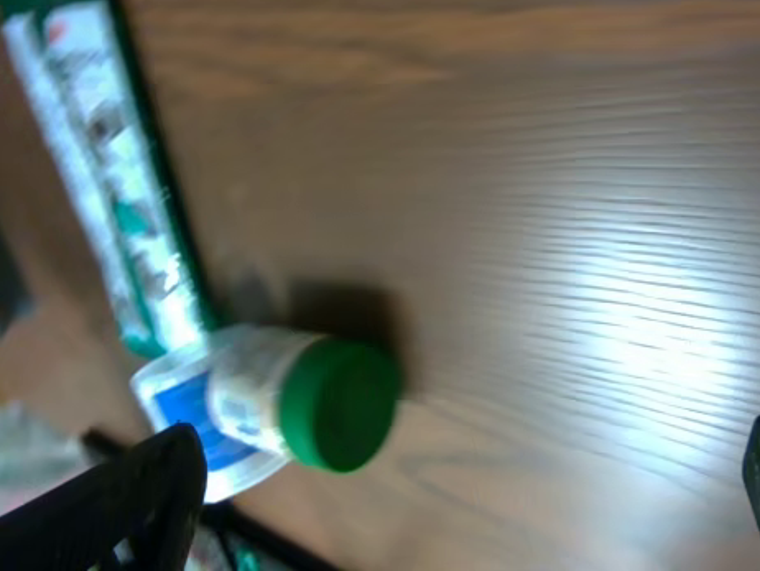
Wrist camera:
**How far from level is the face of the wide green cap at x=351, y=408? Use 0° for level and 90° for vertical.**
87°

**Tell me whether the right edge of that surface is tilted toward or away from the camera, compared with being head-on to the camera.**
Away

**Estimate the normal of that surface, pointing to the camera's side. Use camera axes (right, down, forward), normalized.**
(0.70, 0.07, -0.71)

